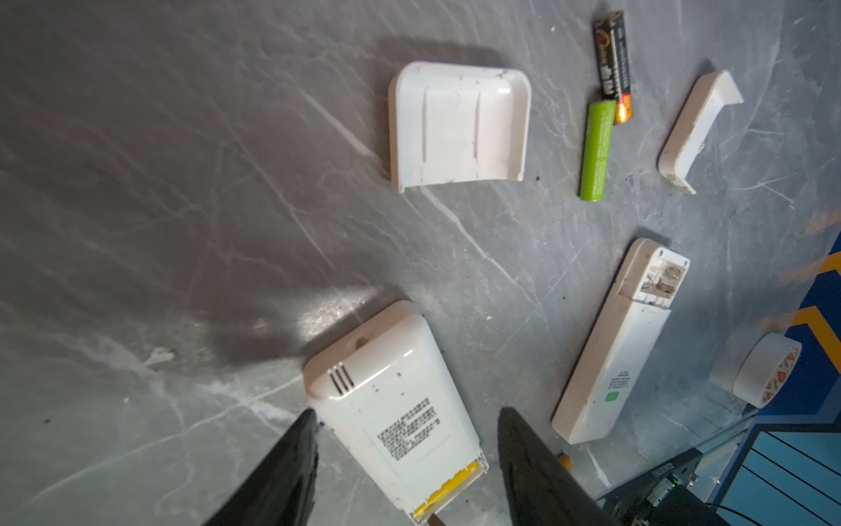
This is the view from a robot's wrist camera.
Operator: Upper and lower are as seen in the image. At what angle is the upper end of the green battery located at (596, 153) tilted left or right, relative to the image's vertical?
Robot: right by 7°
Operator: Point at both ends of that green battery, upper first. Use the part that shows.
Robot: (603, 100) and (590, 201)
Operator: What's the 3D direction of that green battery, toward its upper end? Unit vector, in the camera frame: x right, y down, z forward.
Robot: [-0.09, -0.90, -0.42]
